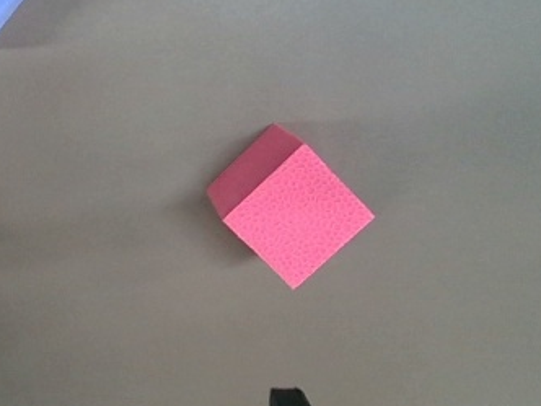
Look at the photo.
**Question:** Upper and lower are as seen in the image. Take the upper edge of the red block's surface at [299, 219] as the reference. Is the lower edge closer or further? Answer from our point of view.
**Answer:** further

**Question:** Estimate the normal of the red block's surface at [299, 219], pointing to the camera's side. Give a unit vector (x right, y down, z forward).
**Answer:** [0.23, 0.30, -0.93]

